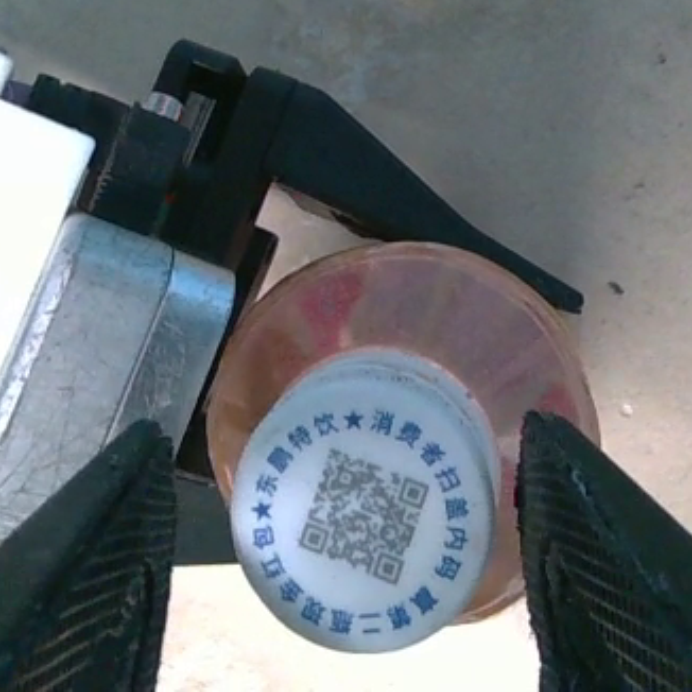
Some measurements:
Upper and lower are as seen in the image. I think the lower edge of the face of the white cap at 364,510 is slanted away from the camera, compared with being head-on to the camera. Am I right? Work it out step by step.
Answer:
Normal (right, down, forward): [-0.03, 0.09, -1.00]
Result: yep
